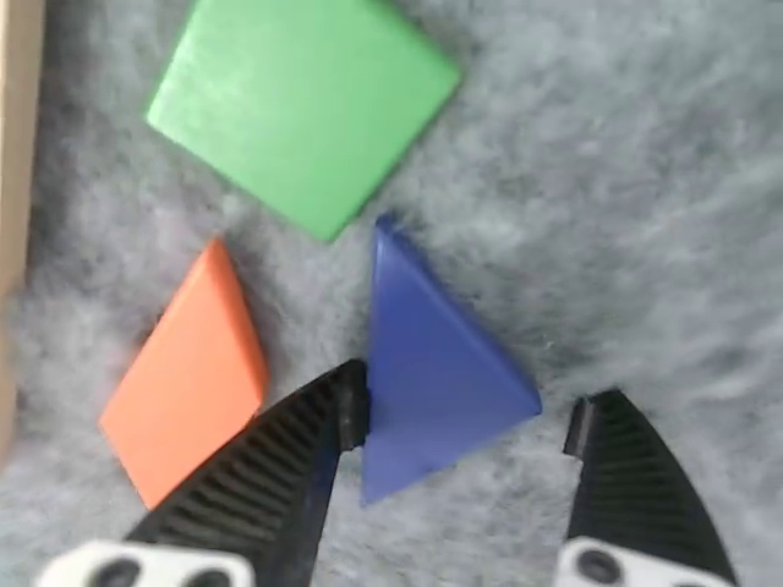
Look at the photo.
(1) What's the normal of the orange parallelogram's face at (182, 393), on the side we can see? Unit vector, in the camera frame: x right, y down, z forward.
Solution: [-0.08, 0.48, -0.87]
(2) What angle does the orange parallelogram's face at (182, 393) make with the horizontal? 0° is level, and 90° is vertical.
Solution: 3°.
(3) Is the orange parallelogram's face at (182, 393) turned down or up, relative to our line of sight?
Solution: Down.
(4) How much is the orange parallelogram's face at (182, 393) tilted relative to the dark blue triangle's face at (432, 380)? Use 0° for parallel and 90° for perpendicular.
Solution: 2°.
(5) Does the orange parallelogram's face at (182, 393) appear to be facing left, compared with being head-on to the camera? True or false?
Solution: True.
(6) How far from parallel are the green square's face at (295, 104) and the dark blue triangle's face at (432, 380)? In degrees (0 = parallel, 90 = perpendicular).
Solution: 1°.
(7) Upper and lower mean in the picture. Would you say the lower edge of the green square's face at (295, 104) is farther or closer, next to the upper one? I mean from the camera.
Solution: Farther.
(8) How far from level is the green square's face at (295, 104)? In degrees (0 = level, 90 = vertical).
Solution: 2°.
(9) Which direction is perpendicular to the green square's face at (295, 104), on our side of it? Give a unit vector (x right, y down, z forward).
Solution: [-0.06, 0.49, -0.87]
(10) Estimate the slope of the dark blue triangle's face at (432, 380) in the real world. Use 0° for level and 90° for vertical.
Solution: 1°.
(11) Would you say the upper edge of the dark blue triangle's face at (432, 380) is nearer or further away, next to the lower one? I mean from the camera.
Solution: Nearer.
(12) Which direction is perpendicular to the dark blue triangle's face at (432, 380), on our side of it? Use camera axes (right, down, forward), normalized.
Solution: [-0.05, 0.50, -0.86]
